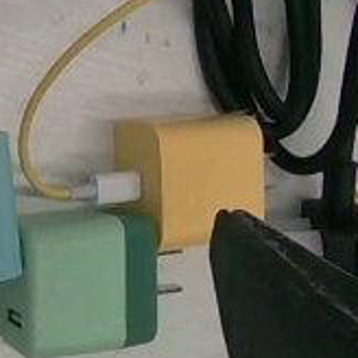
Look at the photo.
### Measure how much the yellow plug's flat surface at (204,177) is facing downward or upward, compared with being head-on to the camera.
Downward by 5 degrees

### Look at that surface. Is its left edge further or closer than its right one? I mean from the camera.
Closer

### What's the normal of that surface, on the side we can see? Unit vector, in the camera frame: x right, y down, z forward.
x=0.56, y=0.07, z=-0.82

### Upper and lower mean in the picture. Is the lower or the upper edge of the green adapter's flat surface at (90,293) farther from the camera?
The lower edge

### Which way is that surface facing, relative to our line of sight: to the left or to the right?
To the right

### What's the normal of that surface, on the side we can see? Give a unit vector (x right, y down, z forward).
x=0.55, y=0.11, z=-0.83

